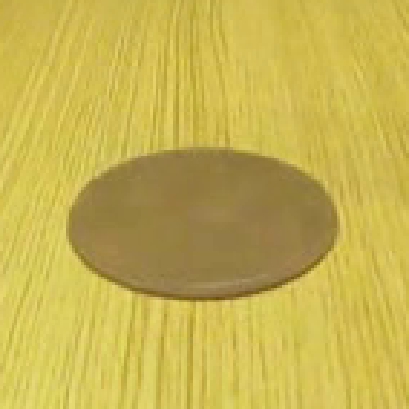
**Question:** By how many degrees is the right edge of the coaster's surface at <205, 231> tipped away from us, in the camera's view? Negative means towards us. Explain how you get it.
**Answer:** Normal (right, down, forward): x=0.00, y=-0.81, z=-0.58
Result: 1

